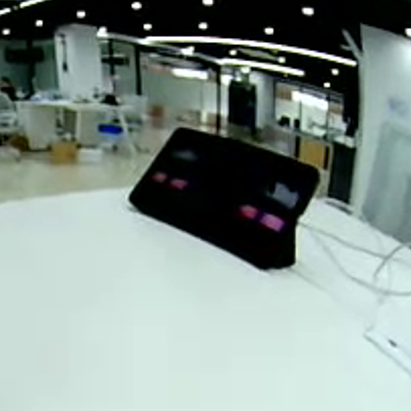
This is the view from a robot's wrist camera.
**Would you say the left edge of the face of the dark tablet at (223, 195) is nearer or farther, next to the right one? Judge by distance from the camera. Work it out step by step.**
Normal (right, down, forward): [-0.39, -0.51, -0.77]
Result: Farther.

